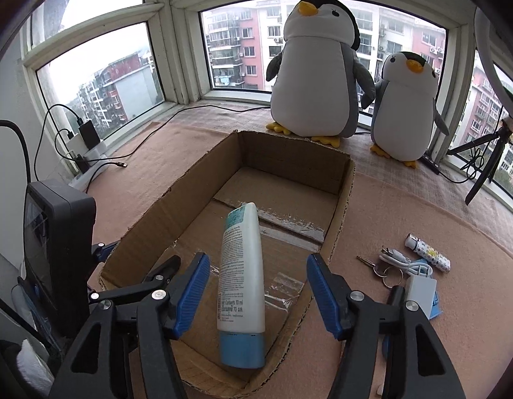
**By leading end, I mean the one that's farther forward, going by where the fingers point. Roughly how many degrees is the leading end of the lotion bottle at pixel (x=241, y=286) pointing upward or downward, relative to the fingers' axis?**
up by 42 degrees

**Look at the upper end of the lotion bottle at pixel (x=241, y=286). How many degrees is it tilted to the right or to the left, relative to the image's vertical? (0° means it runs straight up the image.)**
0 degrees

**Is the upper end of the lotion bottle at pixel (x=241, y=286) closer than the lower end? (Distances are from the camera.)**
no

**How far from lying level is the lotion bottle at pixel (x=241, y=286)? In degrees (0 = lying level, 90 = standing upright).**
8 degrees

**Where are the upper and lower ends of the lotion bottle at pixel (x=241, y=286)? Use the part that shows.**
(x=242, y=202) and (x=241, y=368)

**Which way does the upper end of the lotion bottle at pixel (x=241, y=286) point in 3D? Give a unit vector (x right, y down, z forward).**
x=-0.02, y=-0.83, z=0.56

